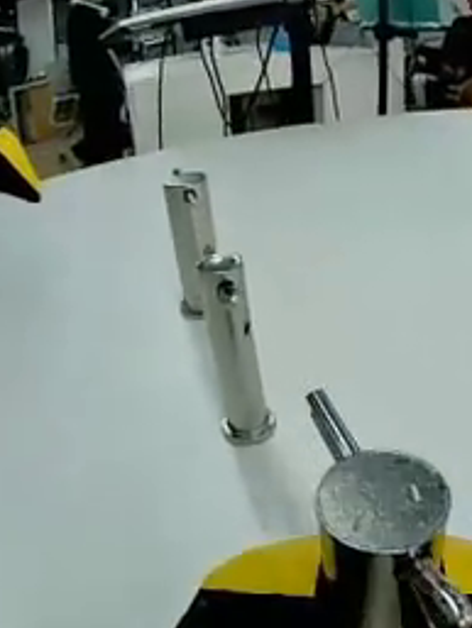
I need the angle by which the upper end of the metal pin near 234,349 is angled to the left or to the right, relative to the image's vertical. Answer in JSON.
{"direction": "left", "degrees": 10}
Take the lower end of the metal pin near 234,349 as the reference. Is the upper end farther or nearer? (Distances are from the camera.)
nearer
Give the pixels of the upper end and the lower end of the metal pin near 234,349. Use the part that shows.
218,254 and 252,444
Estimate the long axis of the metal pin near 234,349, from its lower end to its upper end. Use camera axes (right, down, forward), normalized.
[-0.13, -0.84, -0.53]
